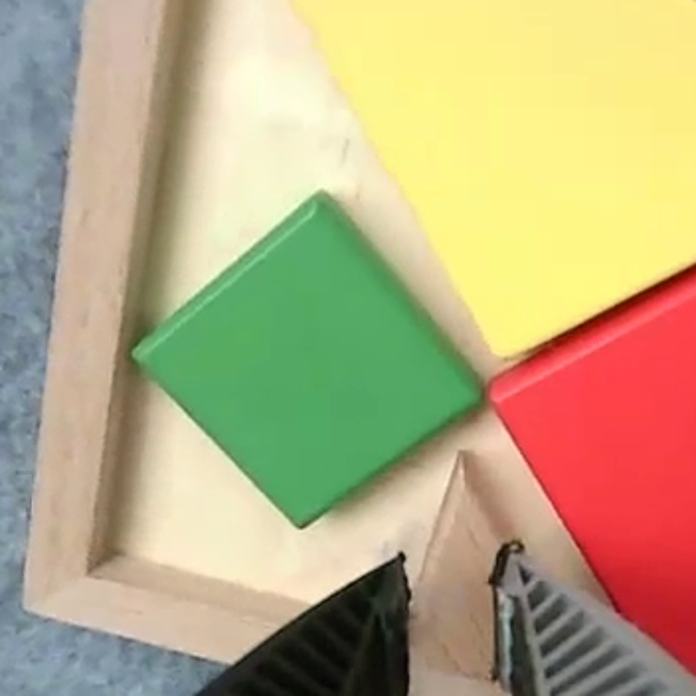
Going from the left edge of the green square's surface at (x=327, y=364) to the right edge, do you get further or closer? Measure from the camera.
closer
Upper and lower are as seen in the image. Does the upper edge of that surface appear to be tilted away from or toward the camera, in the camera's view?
toward
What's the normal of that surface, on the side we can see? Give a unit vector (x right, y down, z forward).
(-0.14, 0.29, -0.95)
